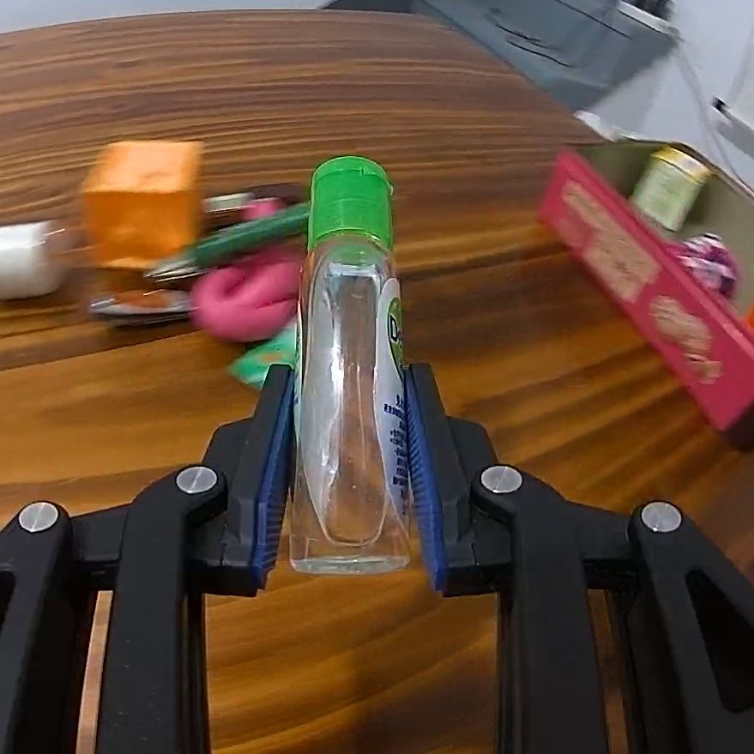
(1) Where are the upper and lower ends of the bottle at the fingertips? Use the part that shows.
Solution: (x=350, y=157) and (x=350, y=573)
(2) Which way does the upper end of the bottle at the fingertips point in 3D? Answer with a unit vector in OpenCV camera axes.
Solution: [-0.02, -0.92, 0.40]
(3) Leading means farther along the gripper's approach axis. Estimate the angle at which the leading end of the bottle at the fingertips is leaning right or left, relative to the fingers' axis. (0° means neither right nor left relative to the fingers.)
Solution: 0°.
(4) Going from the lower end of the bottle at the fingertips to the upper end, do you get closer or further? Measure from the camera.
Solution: Further.
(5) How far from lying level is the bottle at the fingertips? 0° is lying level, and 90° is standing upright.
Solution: 13°.
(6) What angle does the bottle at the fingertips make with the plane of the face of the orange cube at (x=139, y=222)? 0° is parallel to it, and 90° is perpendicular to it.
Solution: 74°.
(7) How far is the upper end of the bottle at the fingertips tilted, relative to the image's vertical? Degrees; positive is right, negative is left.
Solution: 0
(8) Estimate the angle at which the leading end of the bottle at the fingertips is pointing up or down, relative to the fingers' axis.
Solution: 37° up.
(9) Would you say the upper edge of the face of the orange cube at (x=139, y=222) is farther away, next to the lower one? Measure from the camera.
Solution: No.
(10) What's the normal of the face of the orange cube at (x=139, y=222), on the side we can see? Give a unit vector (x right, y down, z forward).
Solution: [0.13, 0.78, -0.61]
